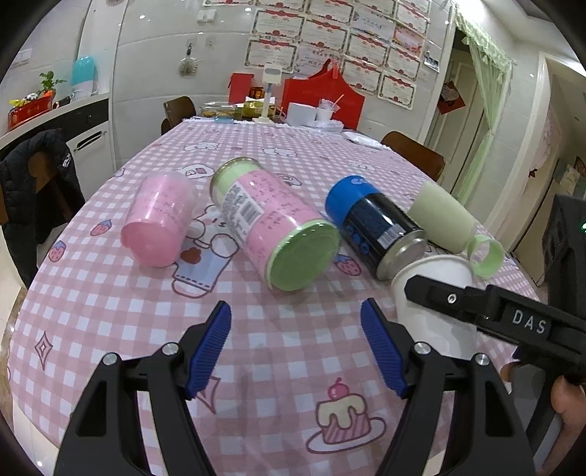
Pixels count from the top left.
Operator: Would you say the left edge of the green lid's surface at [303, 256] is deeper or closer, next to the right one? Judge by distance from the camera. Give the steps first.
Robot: Normal (right, down, forward): [0.57, 0.54, -0.62]
Result: closer
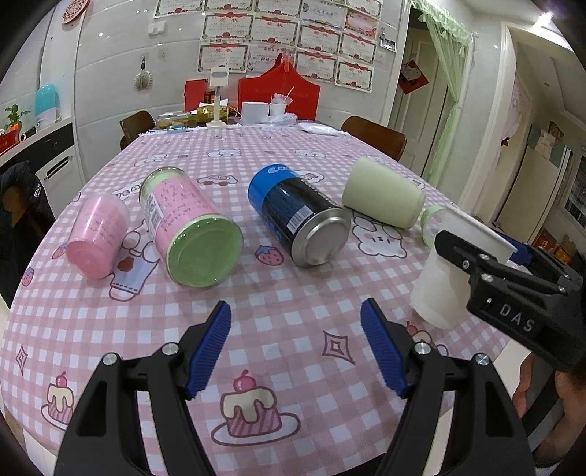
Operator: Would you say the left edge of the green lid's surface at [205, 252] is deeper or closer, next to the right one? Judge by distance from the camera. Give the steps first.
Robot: Normal (right, down, forward): [0.68, 0.47, -0.56]
Result: closer
